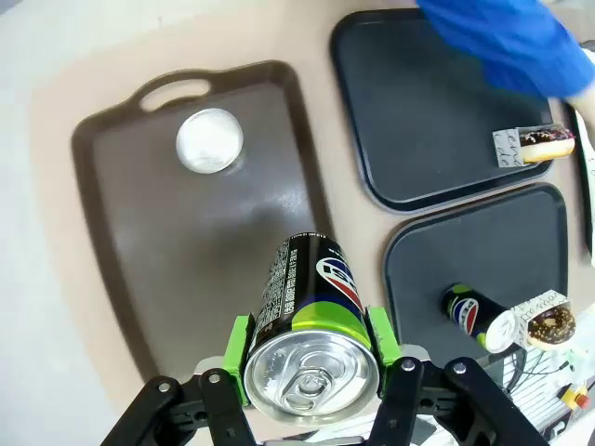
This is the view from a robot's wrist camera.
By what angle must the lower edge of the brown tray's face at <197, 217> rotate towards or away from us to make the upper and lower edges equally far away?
turn it 6° towards us

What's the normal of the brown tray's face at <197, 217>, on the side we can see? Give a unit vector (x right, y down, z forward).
[0.08, 0.12, -0.99]

